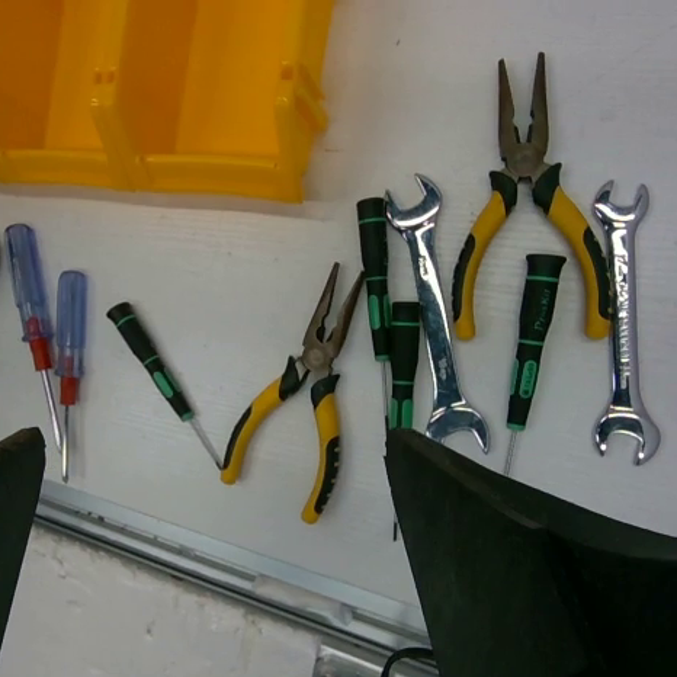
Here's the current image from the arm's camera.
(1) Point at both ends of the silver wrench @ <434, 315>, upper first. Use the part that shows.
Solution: <407, 177> and <461, 455>
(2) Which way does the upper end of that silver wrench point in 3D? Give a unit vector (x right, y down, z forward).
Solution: x=-0.18, y=-0.98, z=0.07
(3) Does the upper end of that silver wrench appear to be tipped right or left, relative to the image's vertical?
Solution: left
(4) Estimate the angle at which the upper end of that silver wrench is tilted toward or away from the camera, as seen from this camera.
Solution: 5° away
